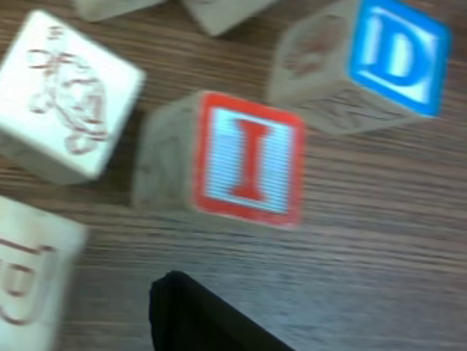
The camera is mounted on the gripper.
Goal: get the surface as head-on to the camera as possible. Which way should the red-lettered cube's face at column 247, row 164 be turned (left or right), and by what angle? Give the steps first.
Normal (right, down, forward): (0.58, -0.11, -0.81)
Result: turn it 37 degrees left
